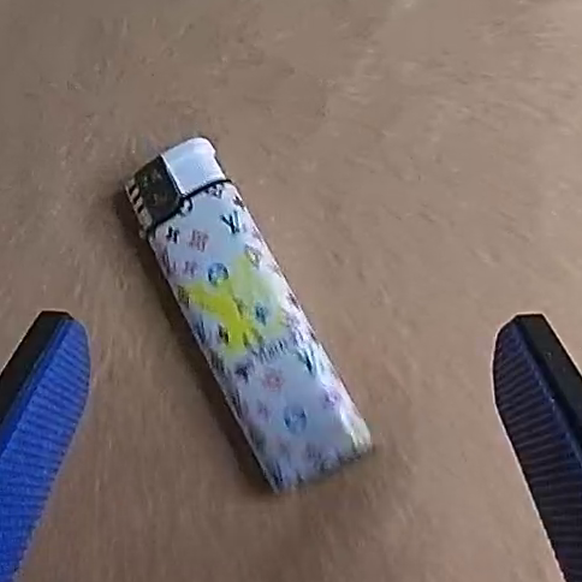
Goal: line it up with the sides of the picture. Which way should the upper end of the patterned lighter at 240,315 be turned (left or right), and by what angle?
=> turn it 28 degrees right
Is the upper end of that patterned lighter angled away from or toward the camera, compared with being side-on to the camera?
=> away
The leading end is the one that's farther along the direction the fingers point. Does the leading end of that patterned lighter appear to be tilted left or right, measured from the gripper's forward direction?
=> left
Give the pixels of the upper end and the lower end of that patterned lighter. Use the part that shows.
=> 156,155 and 328,472
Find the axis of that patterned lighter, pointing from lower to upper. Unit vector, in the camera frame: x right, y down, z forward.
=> x=-0.47, y=-0.83, z=0.30
